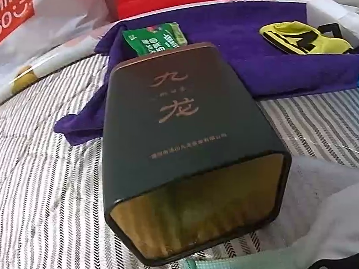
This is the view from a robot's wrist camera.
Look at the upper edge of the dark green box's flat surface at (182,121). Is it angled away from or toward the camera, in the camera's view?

Away from the camera.

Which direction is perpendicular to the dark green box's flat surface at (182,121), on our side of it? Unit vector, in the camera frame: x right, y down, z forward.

x=-0.18, y=-0.73, z=-0.66

